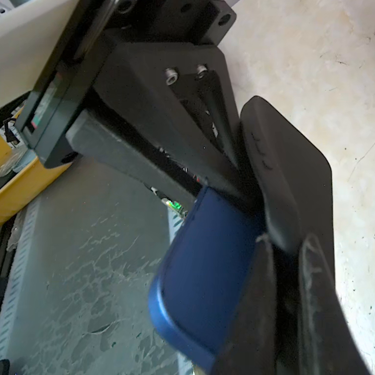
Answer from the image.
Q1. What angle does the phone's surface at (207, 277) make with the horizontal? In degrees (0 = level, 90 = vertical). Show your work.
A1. Normal (right, down, forward): (0.47, -0.52, -0.71)
Up: (-0.69, -0.32, -0.65)
Result: 72°

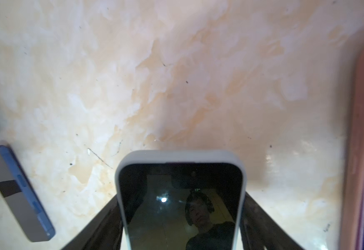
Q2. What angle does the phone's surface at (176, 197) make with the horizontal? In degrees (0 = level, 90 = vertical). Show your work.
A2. Normal (right, down, forward): (-0.02, 0.34, -0.94)
Up: (-0.30, 0.25, -0.92)
Result: 17°

